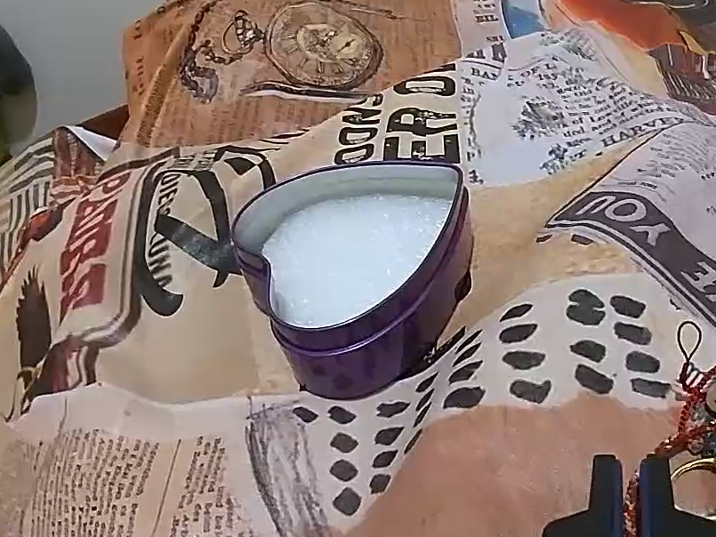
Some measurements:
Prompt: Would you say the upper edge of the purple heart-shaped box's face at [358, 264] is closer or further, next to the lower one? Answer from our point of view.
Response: further

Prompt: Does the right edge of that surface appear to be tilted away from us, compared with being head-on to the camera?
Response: no

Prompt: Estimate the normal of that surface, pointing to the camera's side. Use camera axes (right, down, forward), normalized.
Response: (-0.23, -0.72, -0.65)

